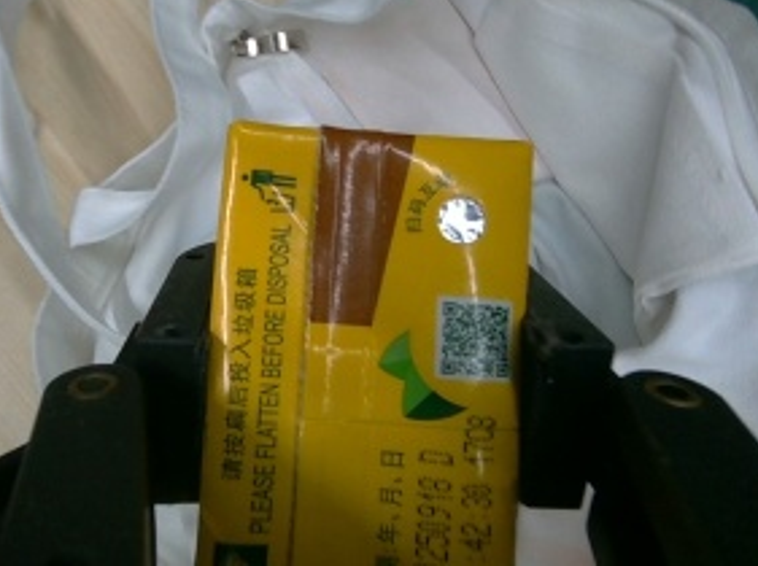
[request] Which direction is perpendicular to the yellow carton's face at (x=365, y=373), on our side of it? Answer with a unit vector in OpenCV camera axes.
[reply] (0.14, 0.00, -0.99)
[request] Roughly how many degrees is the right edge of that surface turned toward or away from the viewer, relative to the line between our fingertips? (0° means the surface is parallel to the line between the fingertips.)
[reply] 1° toward the viewer
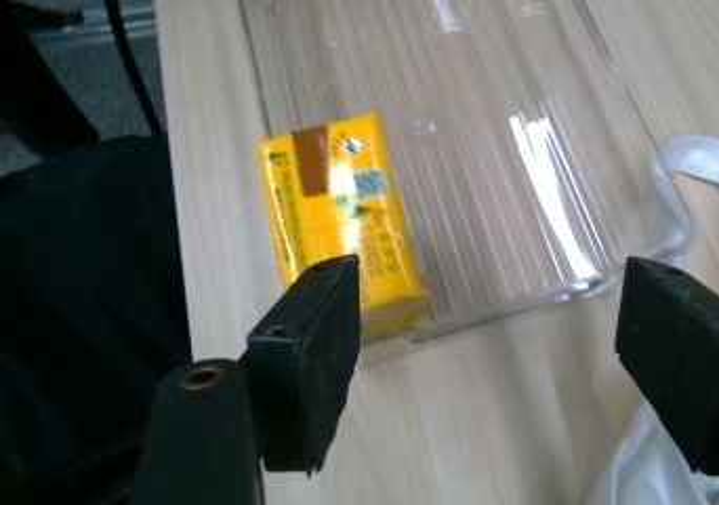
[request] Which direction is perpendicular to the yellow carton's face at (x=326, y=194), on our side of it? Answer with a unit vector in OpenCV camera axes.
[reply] (-0.21, -0.26, -0.94)
